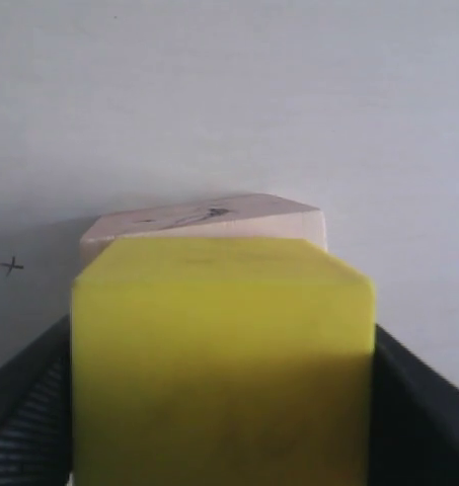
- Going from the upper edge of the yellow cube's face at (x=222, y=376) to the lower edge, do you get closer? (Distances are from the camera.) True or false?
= false
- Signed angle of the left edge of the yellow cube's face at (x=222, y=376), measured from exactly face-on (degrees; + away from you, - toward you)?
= -7
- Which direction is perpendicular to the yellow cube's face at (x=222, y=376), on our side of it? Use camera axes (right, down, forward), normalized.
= [0.12, 0.12, -0.98]
